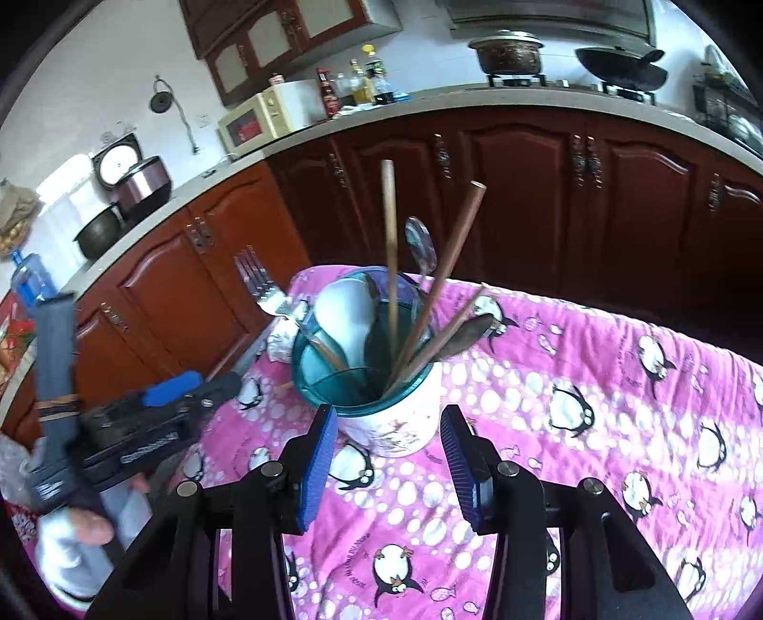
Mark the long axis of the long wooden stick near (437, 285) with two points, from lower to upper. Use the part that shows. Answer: (391, 386) and (480, 183)
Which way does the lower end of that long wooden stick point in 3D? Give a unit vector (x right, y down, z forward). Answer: x=-0.19, y=0.68, z=0.71
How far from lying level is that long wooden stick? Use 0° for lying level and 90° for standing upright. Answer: 63°.
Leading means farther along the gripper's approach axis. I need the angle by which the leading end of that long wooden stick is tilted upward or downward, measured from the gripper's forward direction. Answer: 53° downward.
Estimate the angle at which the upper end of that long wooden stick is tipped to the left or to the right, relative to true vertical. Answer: 26° to the right.
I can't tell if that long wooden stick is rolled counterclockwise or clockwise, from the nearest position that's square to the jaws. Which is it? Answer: Clockwise.
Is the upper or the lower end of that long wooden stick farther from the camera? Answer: The lower end.
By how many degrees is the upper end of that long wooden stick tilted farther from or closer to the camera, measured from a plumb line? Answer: 8° closer to the camera.
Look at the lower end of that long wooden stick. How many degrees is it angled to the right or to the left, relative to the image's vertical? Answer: 24° to the left.
